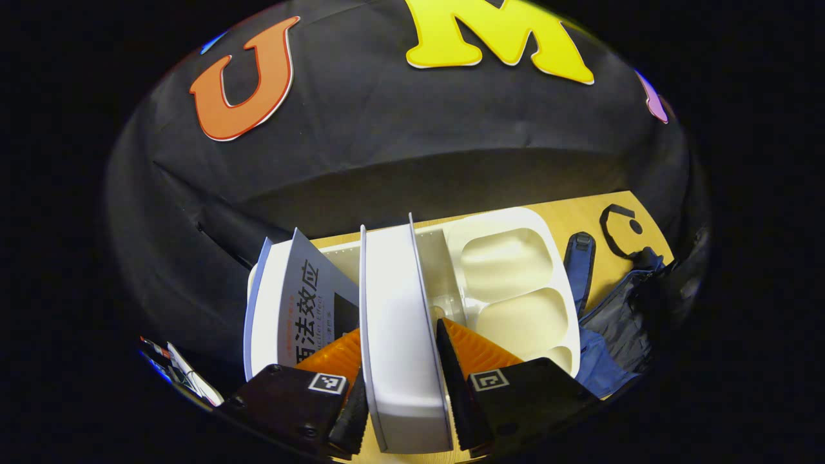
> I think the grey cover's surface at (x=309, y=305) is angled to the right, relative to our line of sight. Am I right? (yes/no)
yes
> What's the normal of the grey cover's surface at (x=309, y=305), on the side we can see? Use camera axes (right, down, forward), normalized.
(0.97, -0.22, -0.08)
